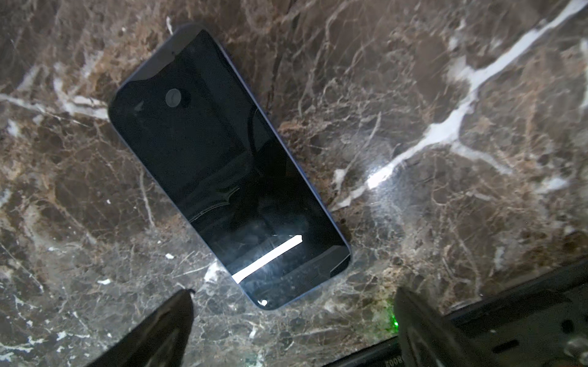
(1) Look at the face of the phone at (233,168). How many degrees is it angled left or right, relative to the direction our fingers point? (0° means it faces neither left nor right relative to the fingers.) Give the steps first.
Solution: Normal (right, down, forward): (-0.06, 0.28, -0.96)
Fingers: (-0.01, -0.46, 0.89)
Result: 4 deg left.
